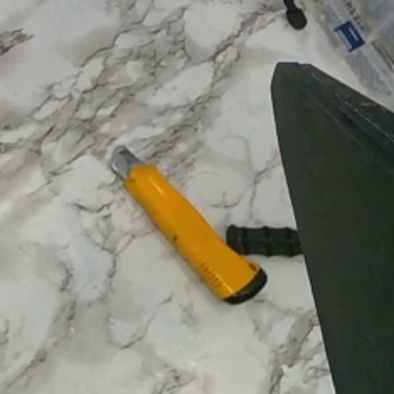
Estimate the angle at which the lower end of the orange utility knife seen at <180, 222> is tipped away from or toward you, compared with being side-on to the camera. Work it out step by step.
Ends: lower <250, 300>; upper <115, 150>
Axis, upper to lower (right, down, forward): [0.68, 0.72, 0.10]
Result: 7 degrees away
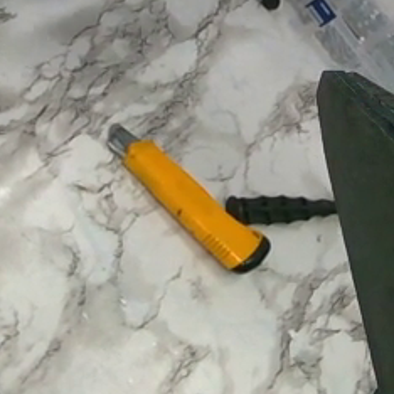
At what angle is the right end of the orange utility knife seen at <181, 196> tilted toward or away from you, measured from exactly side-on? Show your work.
Ends: right <256, 269>; left <111, 127>
Axis, left to right (right, down, forward): [0.72, 0.68, 0.15]
Result: 8 degrees away
